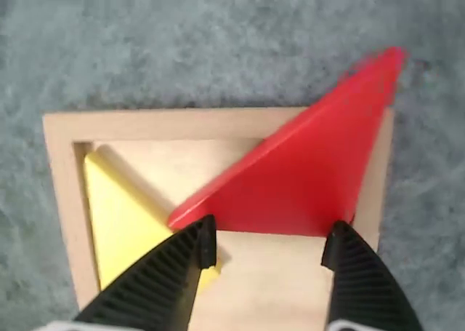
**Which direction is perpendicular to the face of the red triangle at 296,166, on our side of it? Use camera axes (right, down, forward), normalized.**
[-0.08, 0.36, -0.93]

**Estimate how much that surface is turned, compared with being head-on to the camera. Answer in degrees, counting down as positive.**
21

